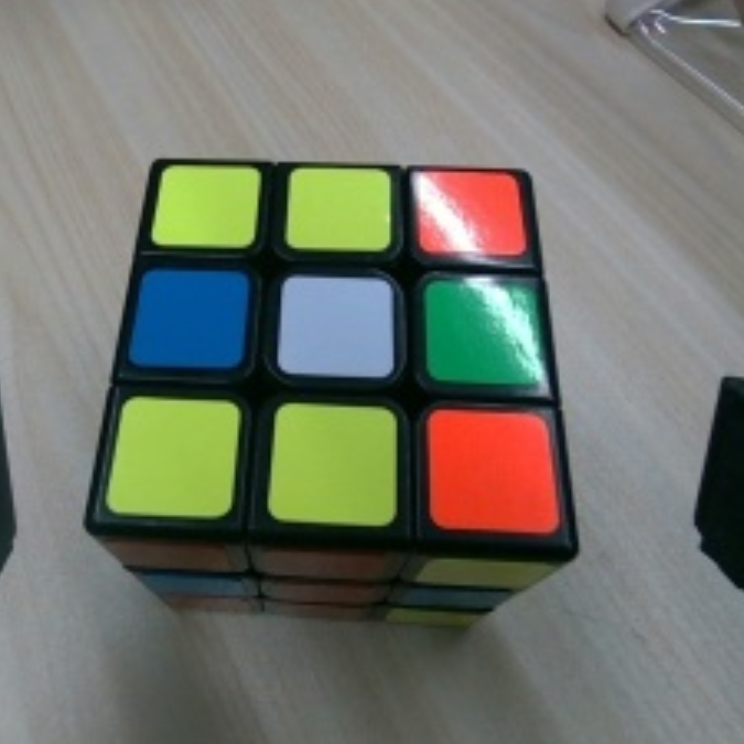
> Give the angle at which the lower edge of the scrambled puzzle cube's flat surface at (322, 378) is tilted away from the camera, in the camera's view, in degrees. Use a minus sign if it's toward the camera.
-24
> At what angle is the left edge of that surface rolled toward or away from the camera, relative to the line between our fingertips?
Away from the camera by 3 deg
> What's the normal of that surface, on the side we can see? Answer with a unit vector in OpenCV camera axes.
(0.06, -0.42, -0.91)
